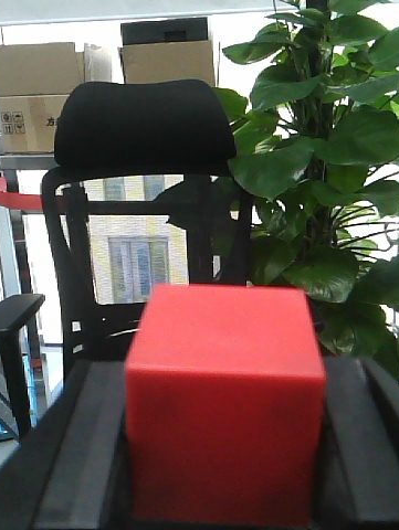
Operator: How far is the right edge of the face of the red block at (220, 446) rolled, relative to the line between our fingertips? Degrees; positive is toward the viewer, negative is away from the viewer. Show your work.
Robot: Normal (right, down, forward): (-0.03, 0.42, -0.91)
Line between the fingertips: (1.00, 0.02, -0.01)
Result: 1
